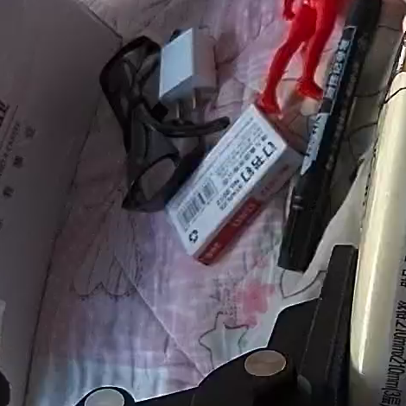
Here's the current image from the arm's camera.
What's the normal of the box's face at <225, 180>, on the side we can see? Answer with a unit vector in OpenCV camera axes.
(-0.69, -0.32, -0.65)

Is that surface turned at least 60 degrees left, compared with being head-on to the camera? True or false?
False

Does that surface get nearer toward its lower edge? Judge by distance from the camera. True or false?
True

